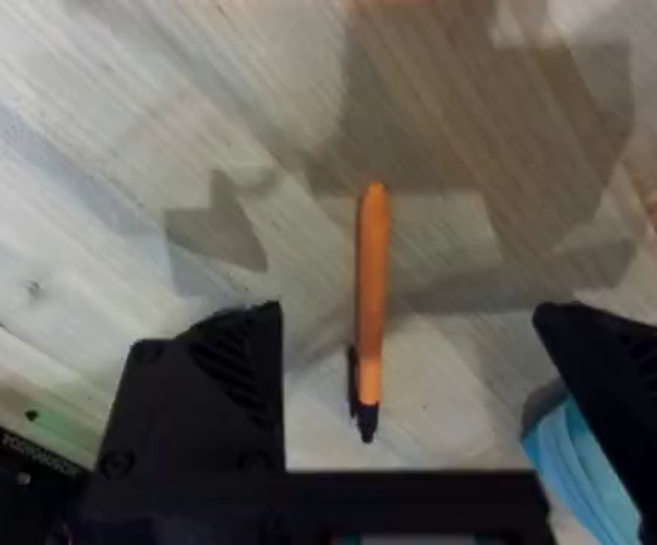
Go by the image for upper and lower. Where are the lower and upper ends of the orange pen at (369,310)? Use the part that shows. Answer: (363,442) and (375,182)
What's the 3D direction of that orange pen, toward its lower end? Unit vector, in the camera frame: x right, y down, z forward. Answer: x=0.01, y=0.80, z=0.60
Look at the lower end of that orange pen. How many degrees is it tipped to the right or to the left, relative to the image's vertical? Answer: Left by 3 degrees.
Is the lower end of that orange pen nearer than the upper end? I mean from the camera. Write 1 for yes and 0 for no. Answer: 0
